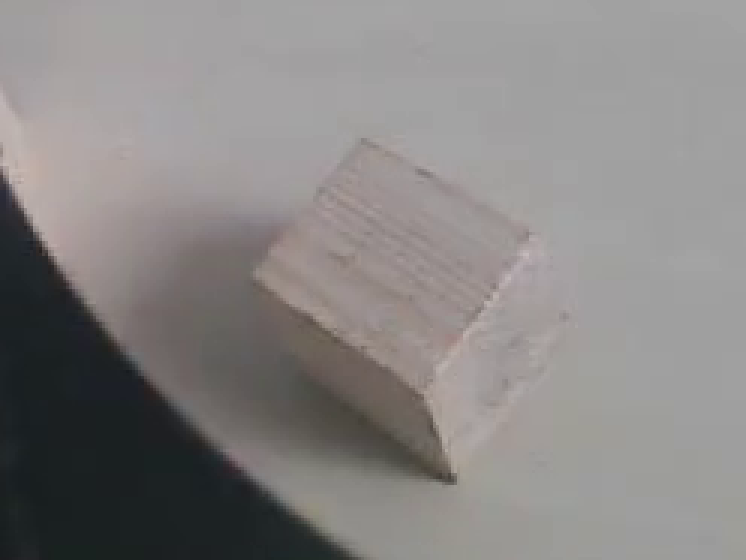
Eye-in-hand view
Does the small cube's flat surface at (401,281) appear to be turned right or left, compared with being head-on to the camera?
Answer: left
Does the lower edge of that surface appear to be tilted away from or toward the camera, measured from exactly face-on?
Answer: toward the camera
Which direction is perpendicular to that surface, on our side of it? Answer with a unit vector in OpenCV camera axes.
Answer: x=-0.19, y=-0.46, z=-0.87
